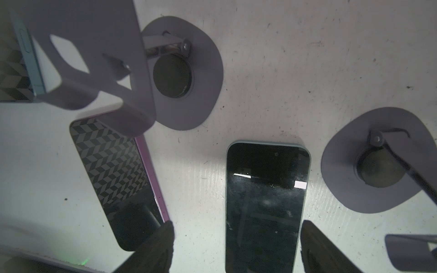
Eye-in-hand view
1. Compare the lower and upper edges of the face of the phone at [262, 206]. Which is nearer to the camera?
upper
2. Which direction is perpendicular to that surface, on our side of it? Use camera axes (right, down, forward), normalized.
x=-0.20, y=0.17, z=-0.96
